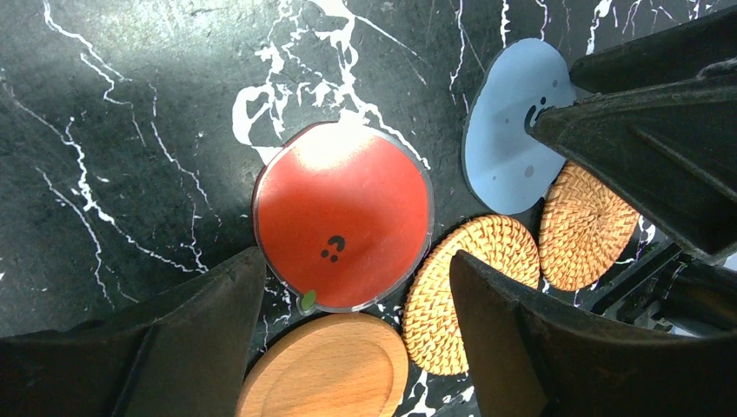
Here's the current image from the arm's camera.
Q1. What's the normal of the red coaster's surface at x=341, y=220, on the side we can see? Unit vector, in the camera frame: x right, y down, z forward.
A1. x=0.46, y=0.27, z=-0.84

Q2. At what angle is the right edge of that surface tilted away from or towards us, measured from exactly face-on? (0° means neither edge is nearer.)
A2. 25° away.

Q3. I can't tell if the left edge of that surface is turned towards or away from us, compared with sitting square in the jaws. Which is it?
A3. Towards.

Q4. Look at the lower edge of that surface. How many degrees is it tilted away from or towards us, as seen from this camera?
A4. 19° away.

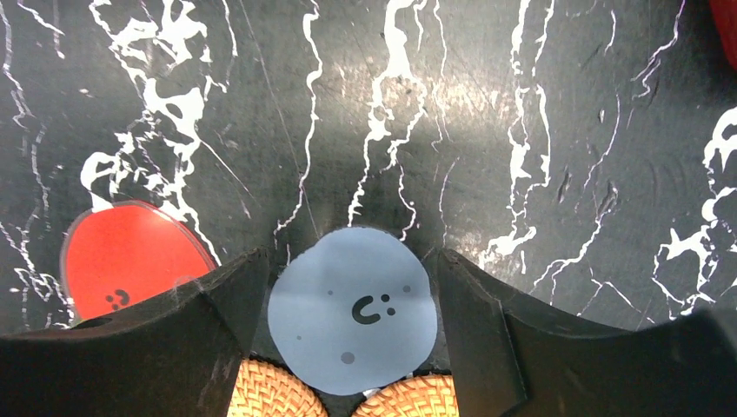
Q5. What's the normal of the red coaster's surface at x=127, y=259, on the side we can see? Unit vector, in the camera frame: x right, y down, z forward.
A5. x=-0.06, y=0.17, z=-0.98

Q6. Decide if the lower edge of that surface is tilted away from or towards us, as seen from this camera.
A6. Away.

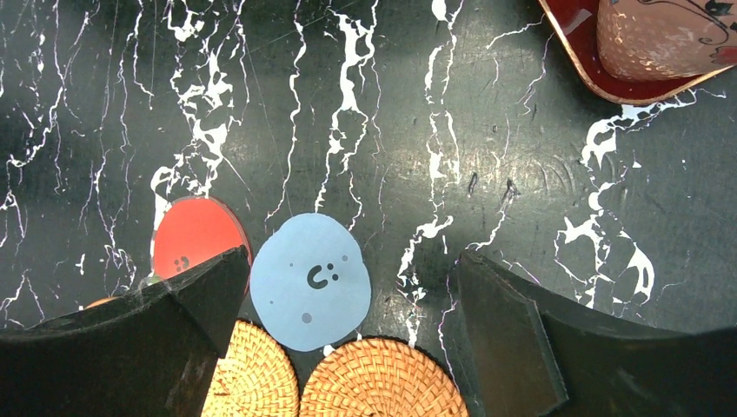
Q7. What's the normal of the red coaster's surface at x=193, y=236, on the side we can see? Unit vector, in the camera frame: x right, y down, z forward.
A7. x=-0.23, y=-0.03, z=-0.97

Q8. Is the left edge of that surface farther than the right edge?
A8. Yep.

